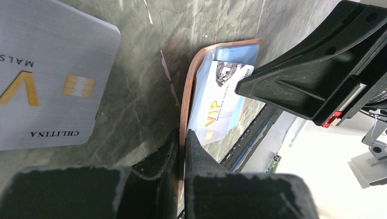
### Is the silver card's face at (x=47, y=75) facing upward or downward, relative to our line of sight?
Downward.

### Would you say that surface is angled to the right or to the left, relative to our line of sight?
To the right.

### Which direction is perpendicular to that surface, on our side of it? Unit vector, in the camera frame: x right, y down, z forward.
(0.76, 0.40, -0.52)

